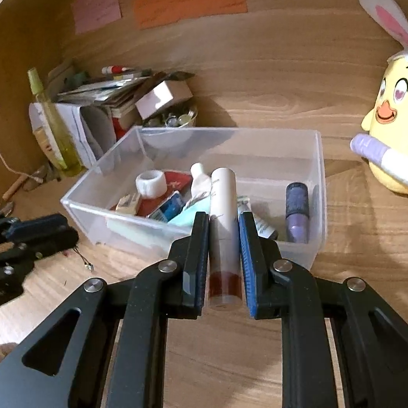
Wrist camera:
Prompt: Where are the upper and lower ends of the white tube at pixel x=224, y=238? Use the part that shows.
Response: x=224, y=167 and x=224, y=308

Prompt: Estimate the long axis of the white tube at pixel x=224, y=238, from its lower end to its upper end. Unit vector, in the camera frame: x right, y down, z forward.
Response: (0.05, -0.78, 0.62)

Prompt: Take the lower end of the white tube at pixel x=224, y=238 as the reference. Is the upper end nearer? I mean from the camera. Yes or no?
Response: No.

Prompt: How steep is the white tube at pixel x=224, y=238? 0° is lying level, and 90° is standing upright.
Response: 6°.

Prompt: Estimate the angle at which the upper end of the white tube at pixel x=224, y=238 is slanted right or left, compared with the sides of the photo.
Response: 0°.

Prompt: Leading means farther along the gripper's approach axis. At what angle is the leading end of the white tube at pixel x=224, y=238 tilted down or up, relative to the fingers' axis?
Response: 27° up.

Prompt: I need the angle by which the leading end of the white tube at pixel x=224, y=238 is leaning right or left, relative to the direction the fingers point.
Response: 0°.

